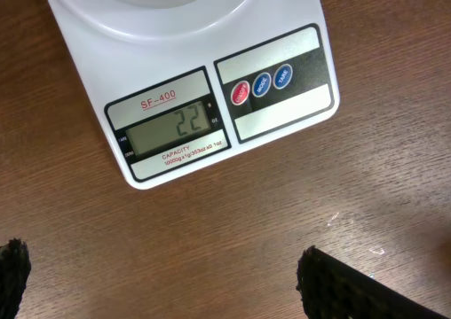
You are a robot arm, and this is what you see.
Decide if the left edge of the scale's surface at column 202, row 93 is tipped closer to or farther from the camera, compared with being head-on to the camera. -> Closer.
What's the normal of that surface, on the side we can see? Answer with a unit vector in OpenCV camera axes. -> x=0.25, y=0.25, z=-0.93
